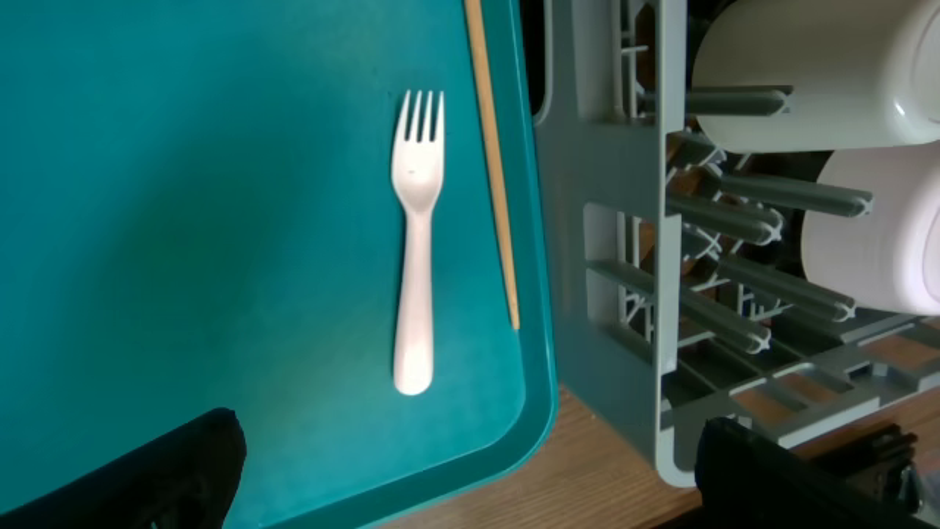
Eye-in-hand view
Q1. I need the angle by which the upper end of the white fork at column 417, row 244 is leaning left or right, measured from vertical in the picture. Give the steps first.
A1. Ends: upper column 420, row 91; lower column 415, row 394
Result: Right by 1°.

